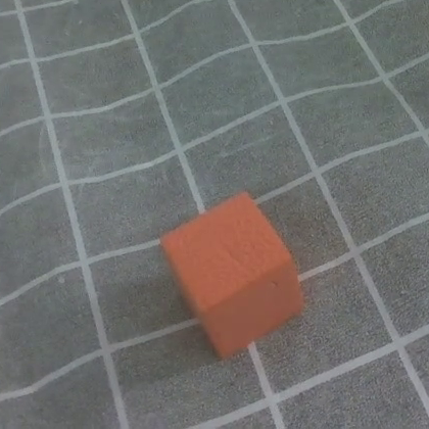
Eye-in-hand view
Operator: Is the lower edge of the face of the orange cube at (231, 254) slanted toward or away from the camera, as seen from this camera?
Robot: toward
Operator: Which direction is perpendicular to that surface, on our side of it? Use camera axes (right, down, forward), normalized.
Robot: x=-0.15, y=-0.57, z=-0.81
